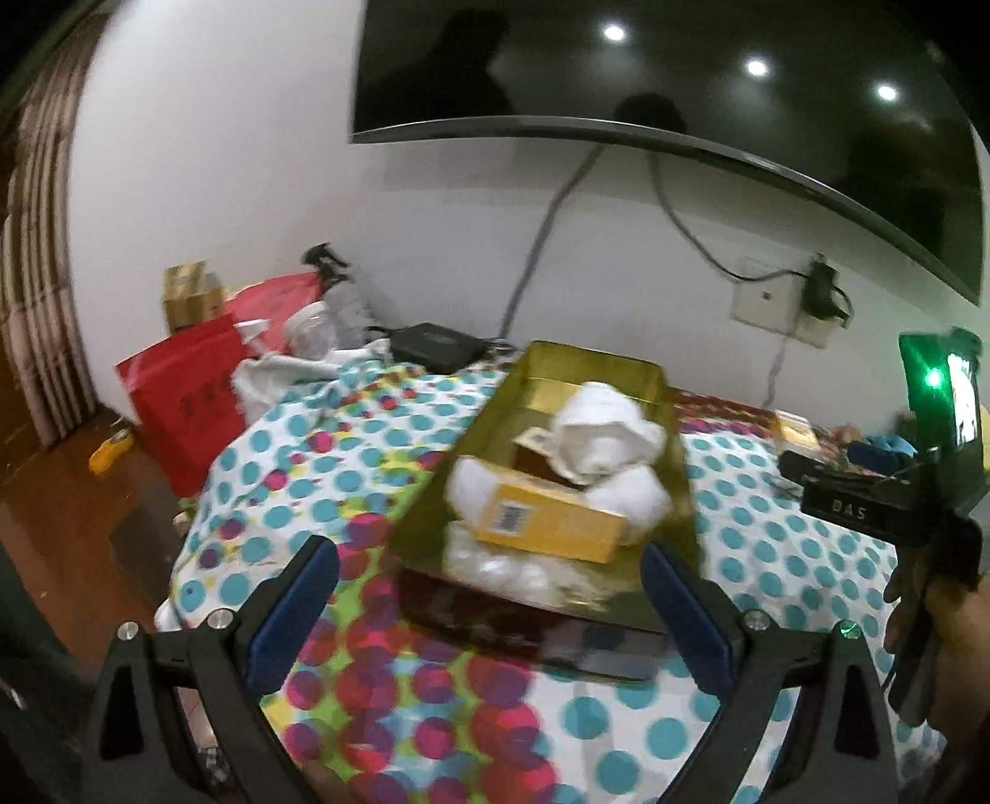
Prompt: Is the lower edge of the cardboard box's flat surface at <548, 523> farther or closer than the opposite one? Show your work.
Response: Normal (right, down, forward): [0.31, 0.17, -0.93]
Result: farther

